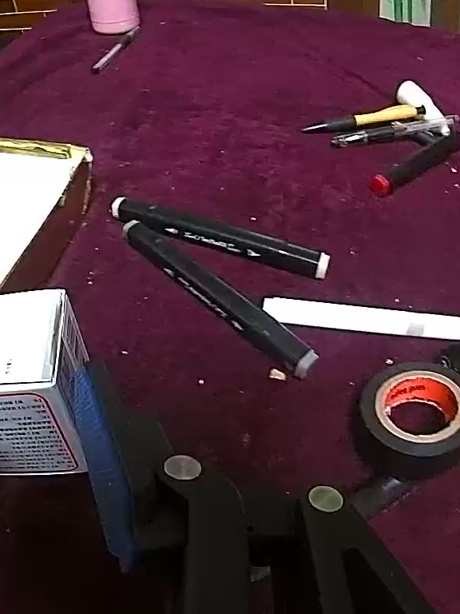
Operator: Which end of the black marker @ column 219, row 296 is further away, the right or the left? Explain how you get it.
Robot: Ends: left column 124, row 226; right column 310, row 370
Axis, right to left (right, down, forward): x=-0.73, y=-0.55, z=0.41
Result: left
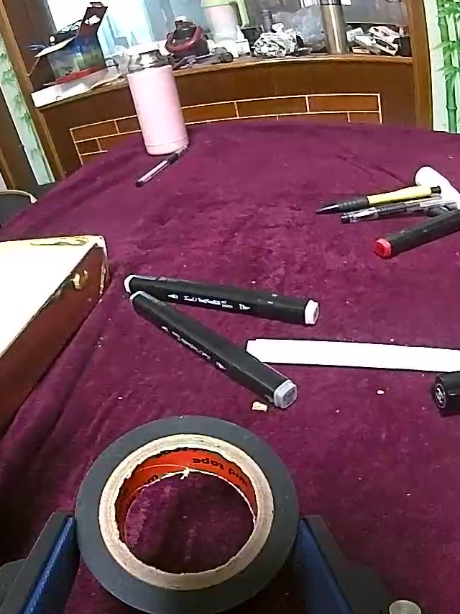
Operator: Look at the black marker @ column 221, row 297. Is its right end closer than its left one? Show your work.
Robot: Ends: right column 317, row 315; left column 124, row 283
Axis, left to right (right, down, forward): x=0.89, y=0.16, z=-0.43
Result: yes
